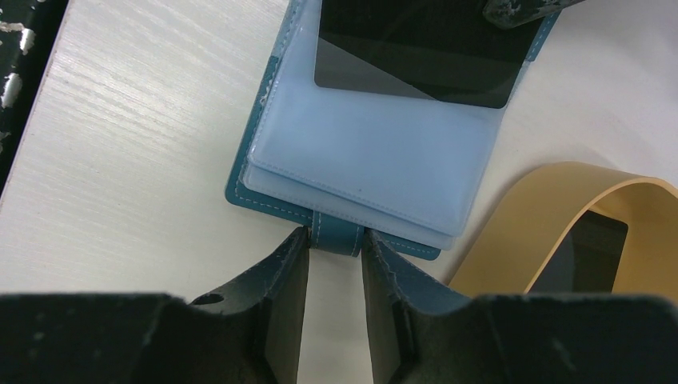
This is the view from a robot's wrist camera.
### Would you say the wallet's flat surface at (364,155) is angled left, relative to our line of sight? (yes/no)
No.

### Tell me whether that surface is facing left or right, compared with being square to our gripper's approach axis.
Right.

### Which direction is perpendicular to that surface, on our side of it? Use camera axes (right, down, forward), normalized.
(0.27, 0.14, -0.95)

